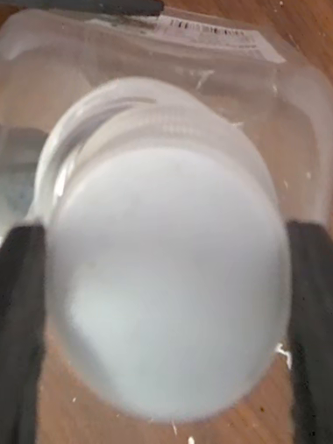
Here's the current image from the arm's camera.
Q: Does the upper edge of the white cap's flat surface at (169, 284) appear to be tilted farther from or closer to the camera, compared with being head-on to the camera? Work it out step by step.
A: Normal (right, down, forward): x=0.02, y=0.34, z=-0.94
Result: closer to the camera
